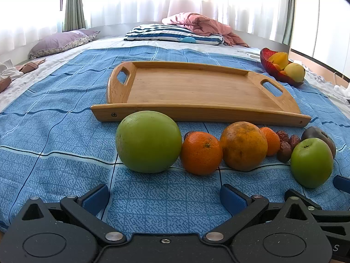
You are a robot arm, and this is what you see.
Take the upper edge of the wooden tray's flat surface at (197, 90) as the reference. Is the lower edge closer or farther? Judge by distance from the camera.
Closer.
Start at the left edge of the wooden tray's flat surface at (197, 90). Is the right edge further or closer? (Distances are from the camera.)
Further.
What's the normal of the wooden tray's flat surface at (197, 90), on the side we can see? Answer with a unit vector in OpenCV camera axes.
x=0.08, y=-0.79, z=-0.61
